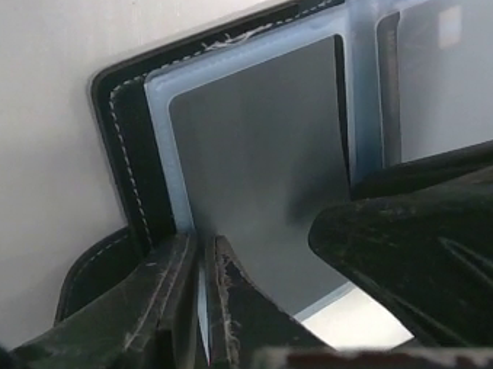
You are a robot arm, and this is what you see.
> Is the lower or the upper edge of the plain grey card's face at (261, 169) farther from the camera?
lower
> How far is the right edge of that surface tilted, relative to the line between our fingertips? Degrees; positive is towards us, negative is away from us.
-32
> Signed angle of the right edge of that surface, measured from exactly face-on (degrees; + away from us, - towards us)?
38
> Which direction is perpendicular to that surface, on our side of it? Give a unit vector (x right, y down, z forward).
[0.56, 0.34, -0.76]
